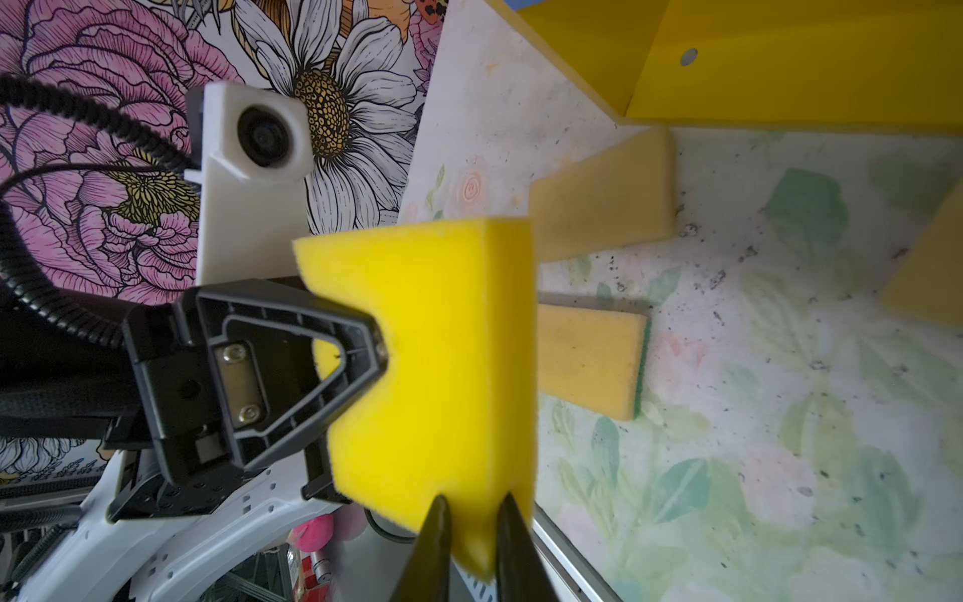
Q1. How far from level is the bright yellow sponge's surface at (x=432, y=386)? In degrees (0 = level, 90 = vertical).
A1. 20°

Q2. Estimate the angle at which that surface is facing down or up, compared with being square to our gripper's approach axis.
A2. 14° up

